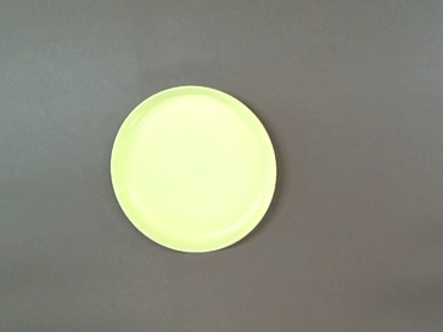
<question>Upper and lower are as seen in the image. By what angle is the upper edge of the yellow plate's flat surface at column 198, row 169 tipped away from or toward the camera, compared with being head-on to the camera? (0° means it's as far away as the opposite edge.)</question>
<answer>Toward by 6°</answer>
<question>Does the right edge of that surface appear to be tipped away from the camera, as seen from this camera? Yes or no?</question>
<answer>No</answer>
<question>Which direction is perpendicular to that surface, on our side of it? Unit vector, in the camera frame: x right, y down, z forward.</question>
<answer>[-0.14, 0.09, -0.99]</answer>
